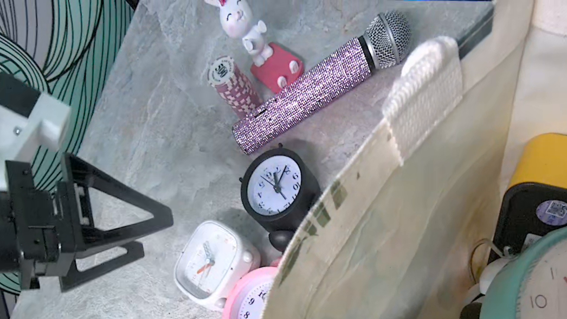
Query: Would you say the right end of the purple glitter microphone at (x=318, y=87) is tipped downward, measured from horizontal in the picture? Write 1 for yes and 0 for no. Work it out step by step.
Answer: Ends: right (x=408, y=25); left (x=237, y=144)
Result: 0
